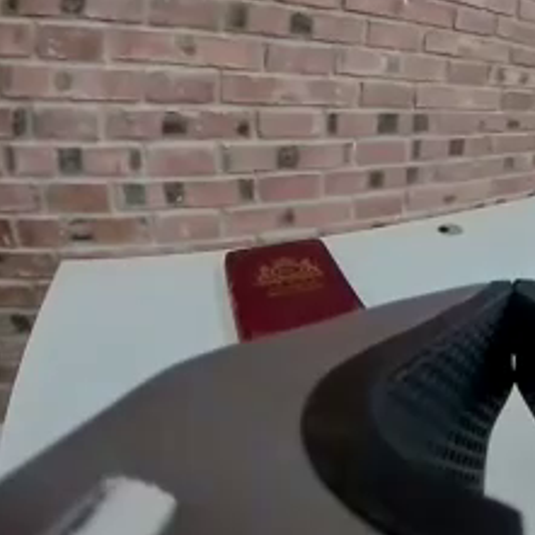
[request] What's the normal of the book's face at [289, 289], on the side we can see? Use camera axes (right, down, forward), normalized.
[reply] x=-0.09, y=-0.82, z=-0.56
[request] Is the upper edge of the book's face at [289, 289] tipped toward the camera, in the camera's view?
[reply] No
